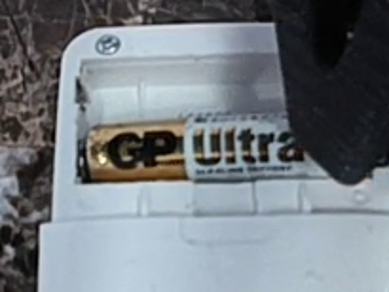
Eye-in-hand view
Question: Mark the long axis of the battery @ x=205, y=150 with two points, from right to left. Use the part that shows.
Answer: x=325, y=147 and x=85, y=157

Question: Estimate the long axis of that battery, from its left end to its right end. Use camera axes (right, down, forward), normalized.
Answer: [1.00, -0.04, -0.08]

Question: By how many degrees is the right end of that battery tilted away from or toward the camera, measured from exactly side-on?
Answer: toward by 4°

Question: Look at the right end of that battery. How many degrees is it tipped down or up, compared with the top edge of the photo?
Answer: up by 2°

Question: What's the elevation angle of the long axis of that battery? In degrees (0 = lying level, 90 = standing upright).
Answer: 3°

